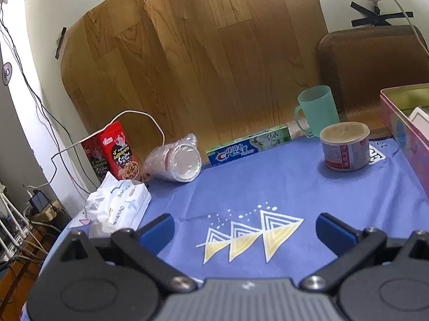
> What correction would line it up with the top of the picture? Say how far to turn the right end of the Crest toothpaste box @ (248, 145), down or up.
Turn it down by 18 degrees
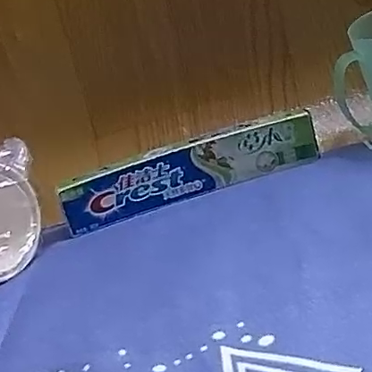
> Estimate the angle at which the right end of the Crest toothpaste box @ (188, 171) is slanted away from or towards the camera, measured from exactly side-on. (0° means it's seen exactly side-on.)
0 degrees
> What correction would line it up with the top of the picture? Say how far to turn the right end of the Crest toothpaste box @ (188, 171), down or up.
Turn it down by 19 degrees
